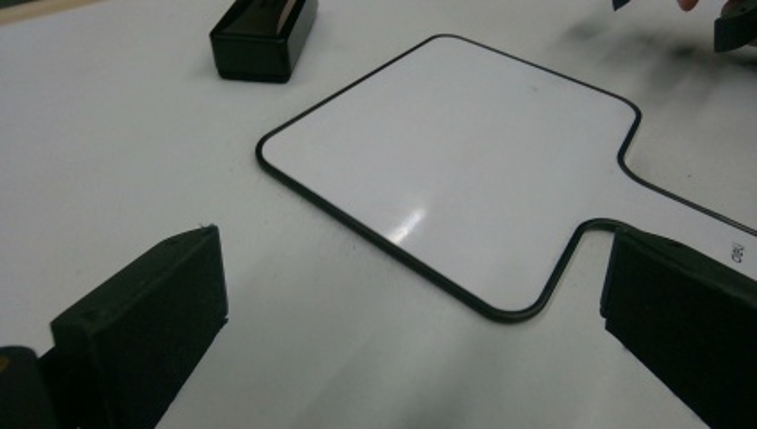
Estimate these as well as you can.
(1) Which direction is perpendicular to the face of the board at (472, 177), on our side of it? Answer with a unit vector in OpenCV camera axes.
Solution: (0.05, -0.66, -0.75)
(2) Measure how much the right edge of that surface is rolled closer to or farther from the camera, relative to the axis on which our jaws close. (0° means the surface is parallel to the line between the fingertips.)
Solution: farther by 3°
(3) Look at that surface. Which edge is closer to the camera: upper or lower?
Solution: lower
